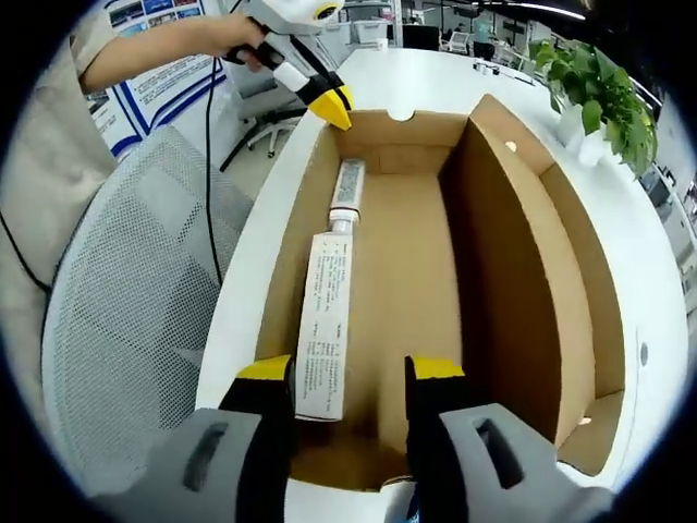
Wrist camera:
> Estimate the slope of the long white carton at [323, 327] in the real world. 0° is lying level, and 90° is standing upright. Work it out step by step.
Ends: lower [317, 420]; upper [332, 232]
Axis, upper to lower (right, down, forward): (-0.04, 0.87, -0.49)
Up: (-0.12, -0.50, -0.86)
Result: 0°
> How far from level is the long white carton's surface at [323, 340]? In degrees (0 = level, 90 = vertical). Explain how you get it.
Normal (right, down, forward): (-0.06, -0.49, -0.87)
Up: (-0.12, -0.50, -0.86)
Result: 4°
